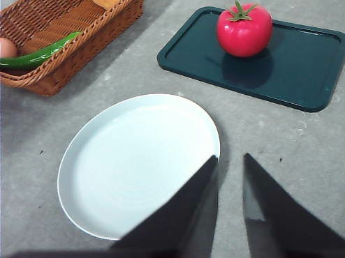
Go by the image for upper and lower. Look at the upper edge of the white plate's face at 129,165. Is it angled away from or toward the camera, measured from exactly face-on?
Away.
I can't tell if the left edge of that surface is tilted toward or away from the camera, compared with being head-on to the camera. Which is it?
Away.
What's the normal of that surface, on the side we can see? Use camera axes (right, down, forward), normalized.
[-0.22, -0.55, -0.80]
